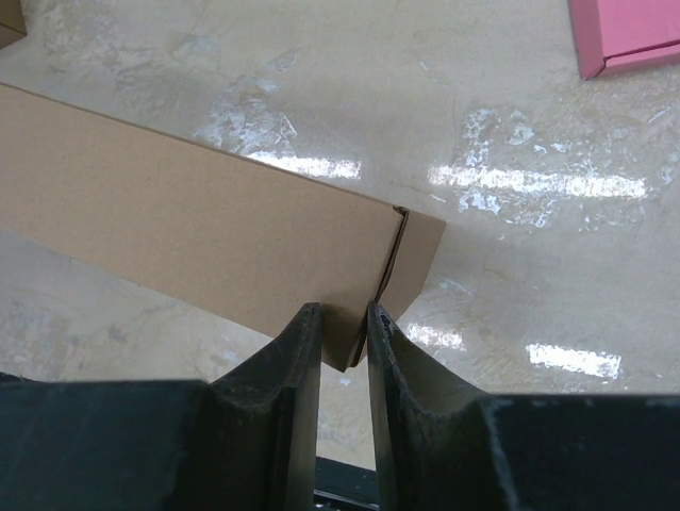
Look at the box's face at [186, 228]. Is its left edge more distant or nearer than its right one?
More distant.
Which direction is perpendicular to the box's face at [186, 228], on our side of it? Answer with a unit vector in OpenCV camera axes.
[-0.27, -0.02, -0.96]
